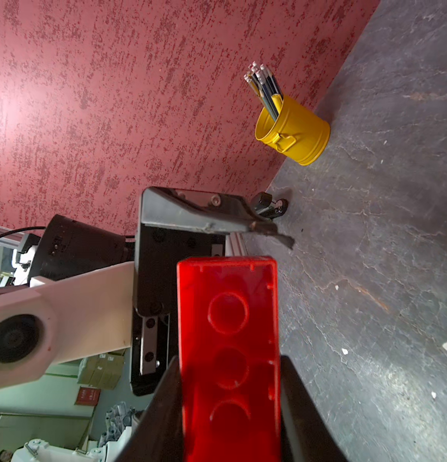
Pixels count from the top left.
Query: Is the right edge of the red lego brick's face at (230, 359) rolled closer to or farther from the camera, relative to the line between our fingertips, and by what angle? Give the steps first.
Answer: Normal (right, down, forward): x=-0.06, y=-0.05, z=-1.00
Line between the fingertips: x=1.00, y=0.01, z=-0.04
Result: Closer by 1°
